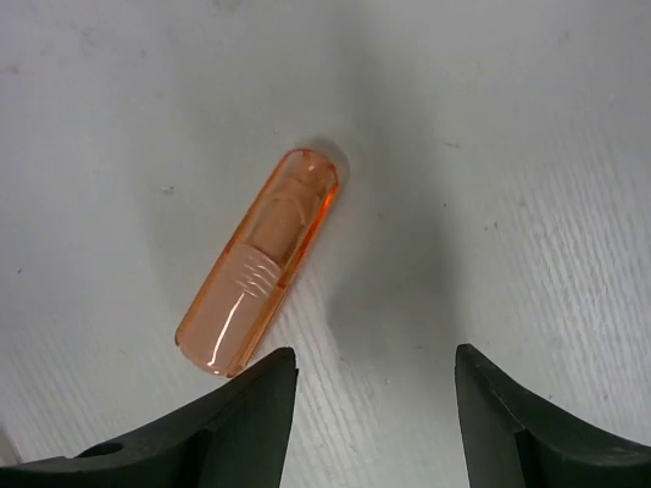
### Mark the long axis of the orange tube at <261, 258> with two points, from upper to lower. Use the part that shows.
<321, 152> and <200, 368>

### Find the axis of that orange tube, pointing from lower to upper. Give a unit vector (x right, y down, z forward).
[0.50, -0.85, -0.17]

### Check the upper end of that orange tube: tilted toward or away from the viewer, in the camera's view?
toward the viewer

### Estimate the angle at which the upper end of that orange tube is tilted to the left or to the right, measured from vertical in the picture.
29 deg to the right

